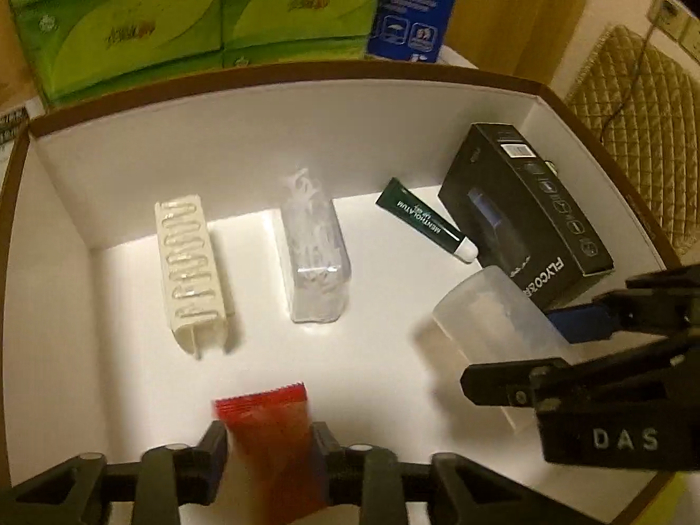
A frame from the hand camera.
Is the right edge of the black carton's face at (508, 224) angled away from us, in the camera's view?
no
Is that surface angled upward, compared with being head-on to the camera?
no
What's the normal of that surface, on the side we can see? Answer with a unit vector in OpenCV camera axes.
x=-0.89, y=0.22, z=-0.41
